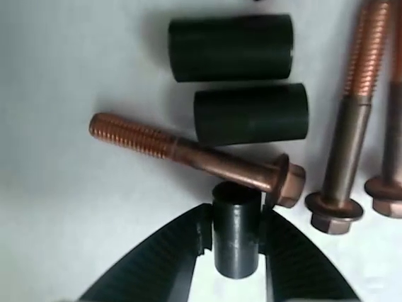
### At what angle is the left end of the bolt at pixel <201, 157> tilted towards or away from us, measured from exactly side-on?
away from us by 8 degrees

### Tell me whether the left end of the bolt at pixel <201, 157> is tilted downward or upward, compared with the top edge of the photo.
upward

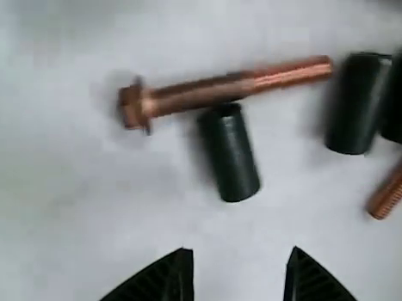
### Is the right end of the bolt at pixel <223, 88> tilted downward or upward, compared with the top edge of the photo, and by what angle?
upward by 13 degrees

